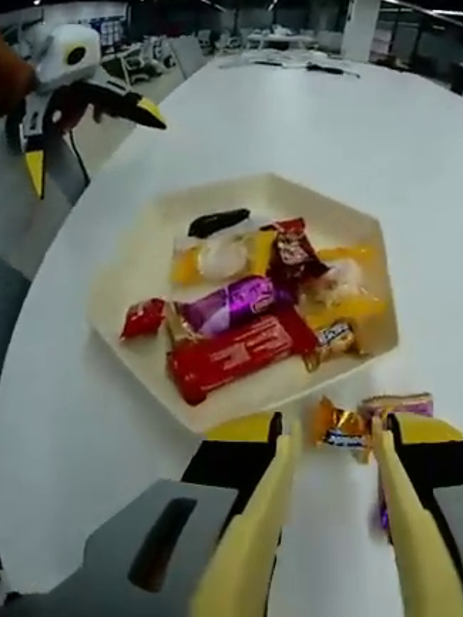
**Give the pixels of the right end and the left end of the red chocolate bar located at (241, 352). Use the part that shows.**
(309, 323) and (172, 380)

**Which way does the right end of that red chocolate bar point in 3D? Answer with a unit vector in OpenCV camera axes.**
[0.92, -0.34, 0.17]

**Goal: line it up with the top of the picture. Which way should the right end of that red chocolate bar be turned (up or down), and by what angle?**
turn it down by 23 deg

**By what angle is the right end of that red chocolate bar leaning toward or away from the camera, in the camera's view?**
away from the camera by 9 deg

